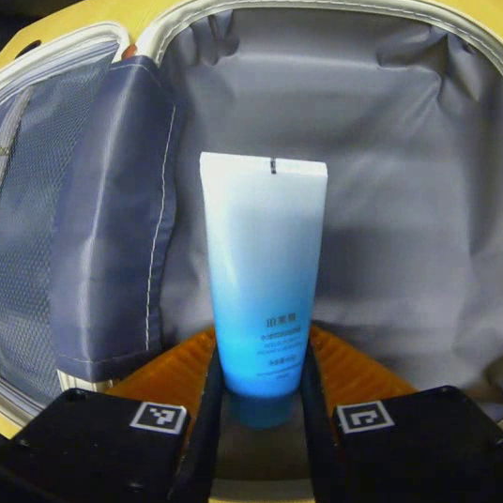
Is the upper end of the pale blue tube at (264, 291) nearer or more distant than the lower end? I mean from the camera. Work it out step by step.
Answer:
Ends: upper (268, 152); lower (260, 427)
Axis, lower to upper (right, down, forward): [0.01, -0.91, -0.42]
Result: Nearer
